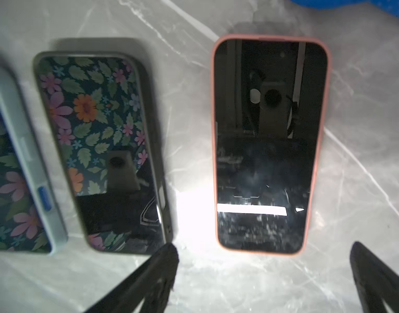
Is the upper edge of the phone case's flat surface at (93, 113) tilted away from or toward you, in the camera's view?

Toward

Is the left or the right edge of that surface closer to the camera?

Right

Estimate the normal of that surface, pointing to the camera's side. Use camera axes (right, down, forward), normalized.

[-0.35, 0.32, -0.88]

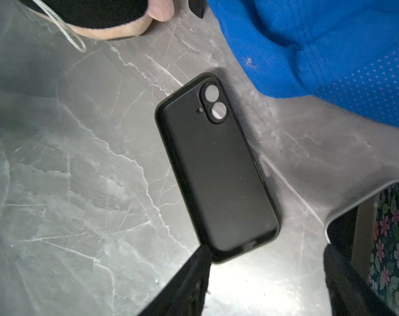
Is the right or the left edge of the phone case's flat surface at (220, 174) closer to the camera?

Right

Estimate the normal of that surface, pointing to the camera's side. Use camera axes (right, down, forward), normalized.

[-0.51, -0.04, -0.86]

